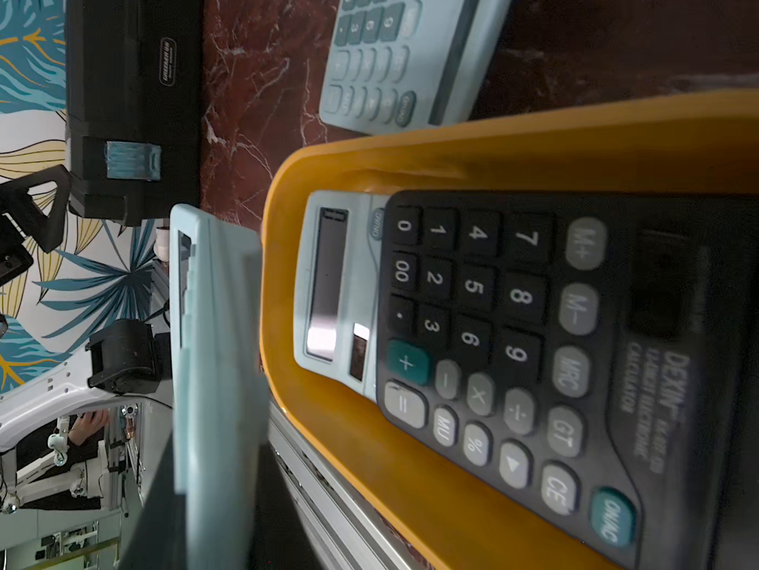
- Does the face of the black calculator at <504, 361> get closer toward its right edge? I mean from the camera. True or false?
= True.
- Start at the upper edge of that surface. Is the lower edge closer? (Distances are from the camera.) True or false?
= False.
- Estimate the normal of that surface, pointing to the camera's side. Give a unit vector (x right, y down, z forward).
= x=-0.58, y=0.14, z=-0.80
